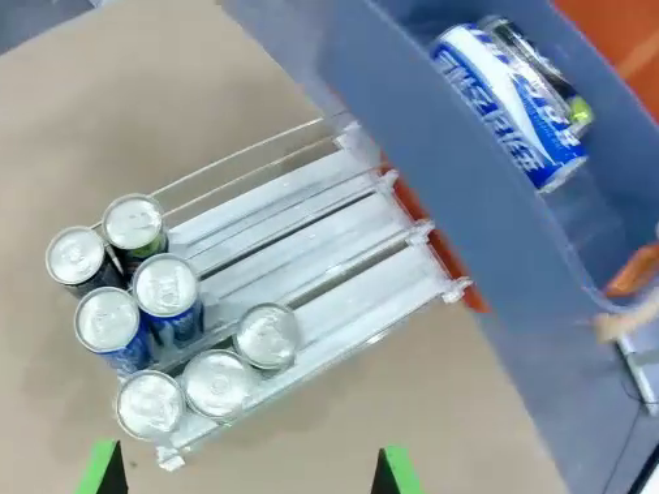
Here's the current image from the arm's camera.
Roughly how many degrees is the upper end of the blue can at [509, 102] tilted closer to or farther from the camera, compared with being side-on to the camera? farther by 15°
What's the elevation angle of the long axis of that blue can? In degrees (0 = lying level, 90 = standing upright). 2°
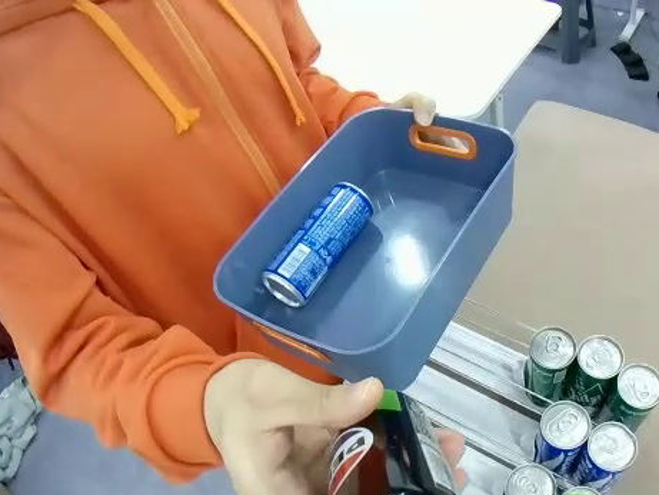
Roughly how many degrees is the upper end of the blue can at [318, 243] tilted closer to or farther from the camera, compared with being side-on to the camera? farther by 24°
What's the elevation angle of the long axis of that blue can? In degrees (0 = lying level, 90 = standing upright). 0°
